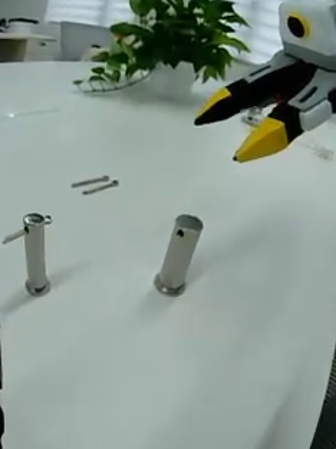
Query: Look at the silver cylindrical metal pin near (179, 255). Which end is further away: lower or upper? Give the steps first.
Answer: Ends: upper (191, 215); lower (166, 295)
Axis, lower to upper (right, down, forward): x=0.20, y=-0.80, z=-0.57
Result: lower
